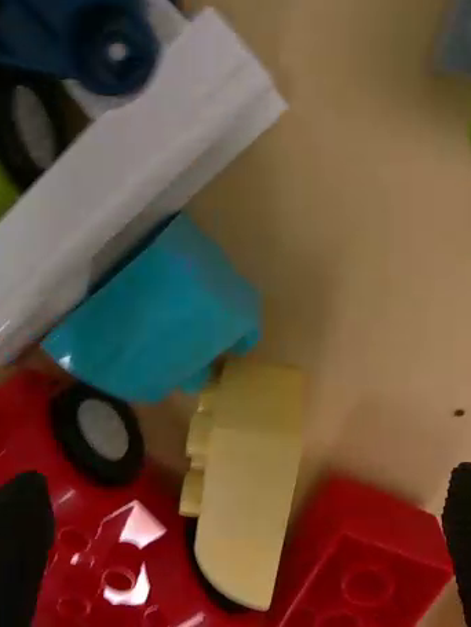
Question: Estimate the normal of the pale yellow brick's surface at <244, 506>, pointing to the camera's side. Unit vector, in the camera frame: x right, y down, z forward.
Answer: x=-0.08, y=0.19, z=-0.98

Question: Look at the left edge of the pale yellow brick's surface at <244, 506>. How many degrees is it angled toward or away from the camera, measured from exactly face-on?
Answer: Away from the camera by 4°.

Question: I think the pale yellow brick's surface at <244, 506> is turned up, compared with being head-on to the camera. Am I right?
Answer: No.

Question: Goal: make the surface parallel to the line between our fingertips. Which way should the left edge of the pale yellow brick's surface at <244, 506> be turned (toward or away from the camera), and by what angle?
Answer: Turn it toward the camera by 3°.

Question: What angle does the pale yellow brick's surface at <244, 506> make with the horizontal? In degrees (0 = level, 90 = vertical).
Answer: 10°.

